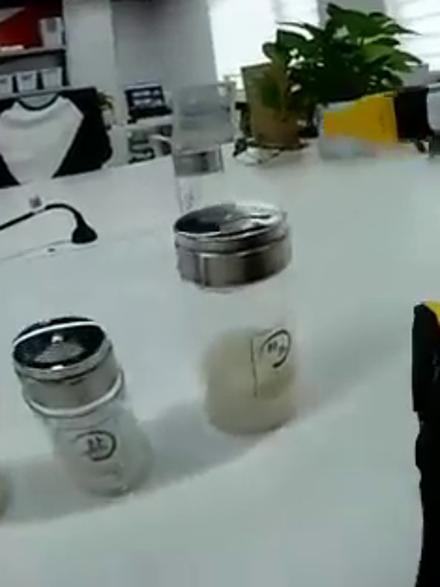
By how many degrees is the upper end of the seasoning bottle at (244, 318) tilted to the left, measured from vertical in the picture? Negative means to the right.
6
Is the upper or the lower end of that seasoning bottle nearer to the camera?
The upper end.
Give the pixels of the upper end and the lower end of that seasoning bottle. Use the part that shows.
(232, 201) and (254, 433)
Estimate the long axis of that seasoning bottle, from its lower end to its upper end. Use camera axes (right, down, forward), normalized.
x=-0.11, y=-0.89, z=-0.44
